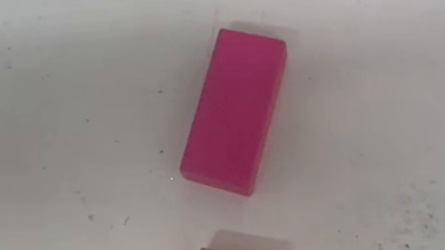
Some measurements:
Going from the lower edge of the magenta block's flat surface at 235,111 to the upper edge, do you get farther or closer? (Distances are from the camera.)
farther
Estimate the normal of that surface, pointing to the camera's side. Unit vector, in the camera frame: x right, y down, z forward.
x=-0.08, y=-0.31, z=-0.95
